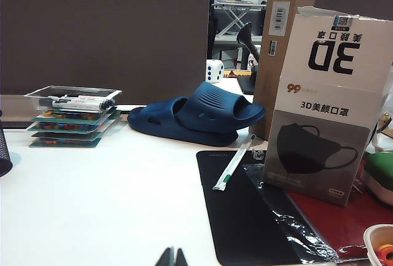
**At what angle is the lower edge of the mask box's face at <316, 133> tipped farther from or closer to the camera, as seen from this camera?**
18° farther.

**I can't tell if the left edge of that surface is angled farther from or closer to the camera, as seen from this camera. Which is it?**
Farther.

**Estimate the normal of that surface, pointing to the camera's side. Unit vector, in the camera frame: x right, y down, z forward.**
(-0.51, 0.31, -0.80)

